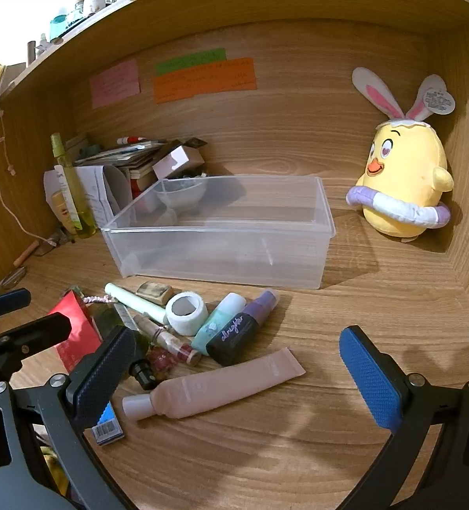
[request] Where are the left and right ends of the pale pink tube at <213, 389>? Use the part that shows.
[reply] <123, 409> and <300, 358>
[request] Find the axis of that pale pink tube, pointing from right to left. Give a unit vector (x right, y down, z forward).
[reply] x=-0.94, y=0.23, z=-0.23
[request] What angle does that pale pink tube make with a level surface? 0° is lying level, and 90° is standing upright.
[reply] 3°.
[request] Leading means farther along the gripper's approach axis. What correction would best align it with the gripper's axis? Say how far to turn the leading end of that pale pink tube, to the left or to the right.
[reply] Turn it 73° left.
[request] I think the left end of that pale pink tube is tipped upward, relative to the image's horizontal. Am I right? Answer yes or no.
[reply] No.
